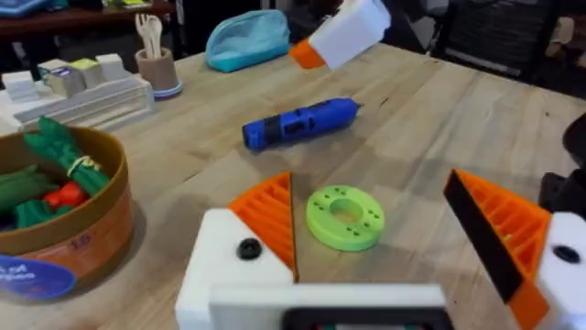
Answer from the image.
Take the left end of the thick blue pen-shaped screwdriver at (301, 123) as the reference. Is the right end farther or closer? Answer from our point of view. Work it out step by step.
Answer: Ends: right (361, 105); left (243, 140)
Axis, left to right (right, down, forward): [0.86, -0.30, 0.40]
Result: farther
